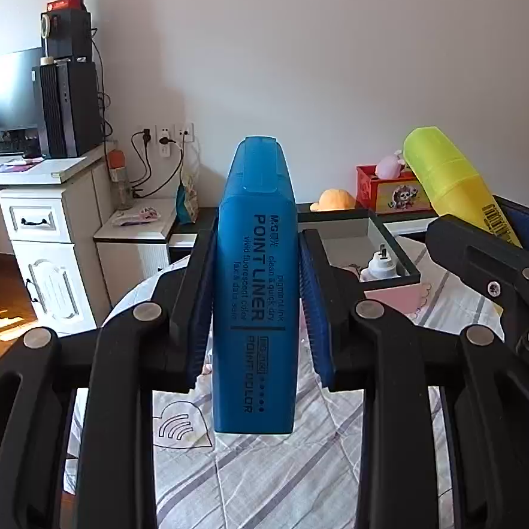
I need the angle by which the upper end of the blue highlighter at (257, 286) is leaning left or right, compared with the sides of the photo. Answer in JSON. {"direction": "right", "degrees": 2}
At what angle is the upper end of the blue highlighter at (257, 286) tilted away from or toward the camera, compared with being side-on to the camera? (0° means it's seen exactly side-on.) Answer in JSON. {"direction": "away", "degrees": 11}
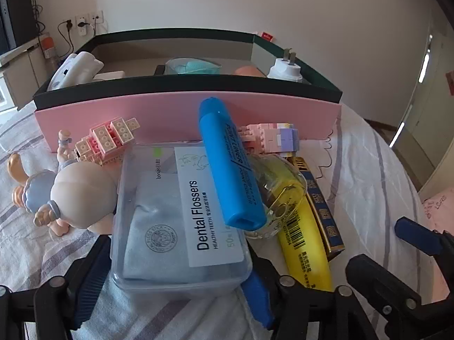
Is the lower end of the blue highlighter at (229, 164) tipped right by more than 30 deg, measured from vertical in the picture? Nope
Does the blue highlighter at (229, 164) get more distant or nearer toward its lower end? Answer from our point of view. Nearer
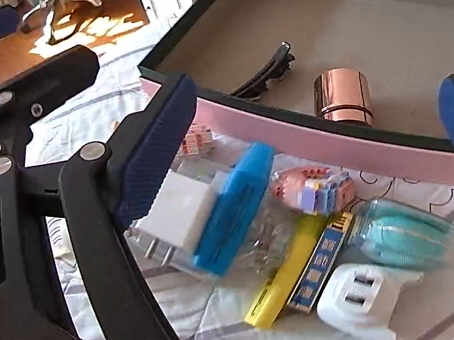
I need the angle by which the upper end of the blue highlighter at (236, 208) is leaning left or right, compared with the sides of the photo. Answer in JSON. {"direction": "right", "degrees": 25}
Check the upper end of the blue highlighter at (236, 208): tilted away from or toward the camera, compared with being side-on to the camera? Away
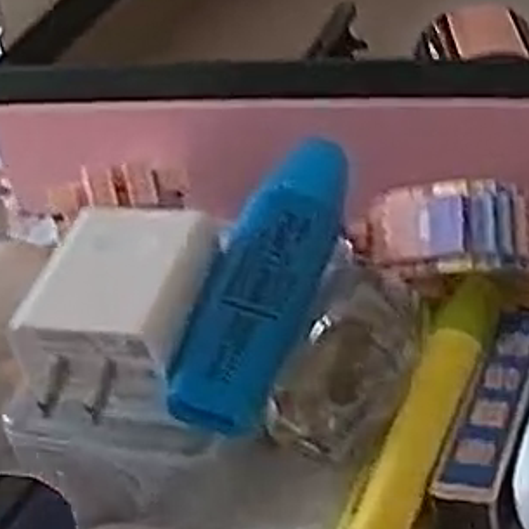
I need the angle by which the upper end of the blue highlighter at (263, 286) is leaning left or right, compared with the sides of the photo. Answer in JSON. {"direction": "right", "degrees": 24}
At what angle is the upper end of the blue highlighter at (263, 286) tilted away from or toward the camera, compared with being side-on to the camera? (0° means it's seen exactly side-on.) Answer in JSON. {"direction": "away", "degrees": 44}
